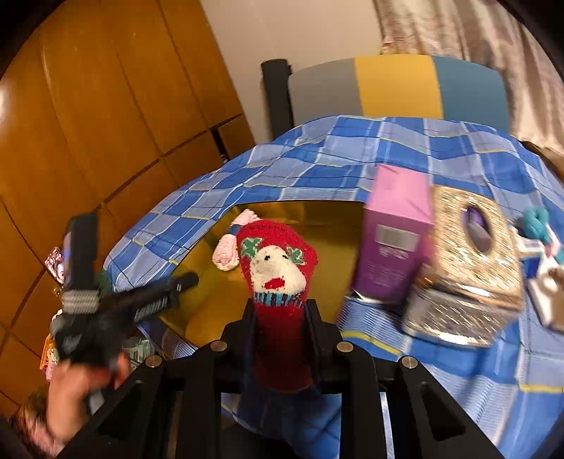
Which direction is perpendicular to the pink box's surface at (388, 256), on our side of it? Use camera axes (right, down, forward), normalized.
[-0.49, 0.61, -0.63]

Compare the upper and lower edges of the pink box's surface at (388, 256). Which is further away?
Lower

